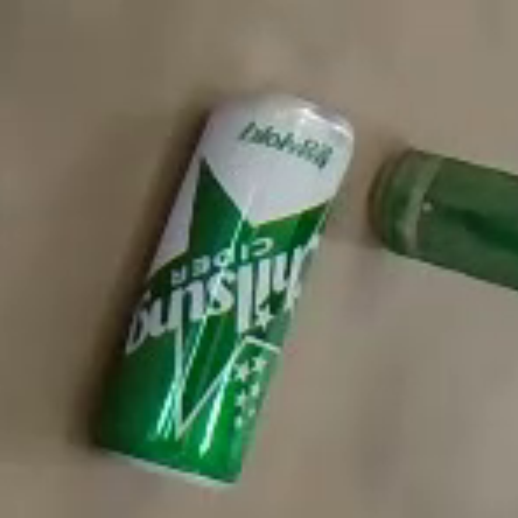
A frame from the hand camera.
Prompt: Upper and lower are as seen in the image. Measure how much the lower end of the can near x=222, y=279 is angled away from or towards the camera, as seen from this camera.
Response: 3 degrees towards

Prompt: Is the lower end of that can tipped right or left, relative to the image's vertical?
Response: Left

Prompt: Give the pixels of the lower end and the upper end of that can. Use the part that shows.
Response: x=157, y=465 and x=295, y=97

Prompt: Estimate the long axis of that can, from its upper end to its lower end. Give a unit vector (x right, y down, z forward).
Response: (-0.33, 0.94, -0.07)

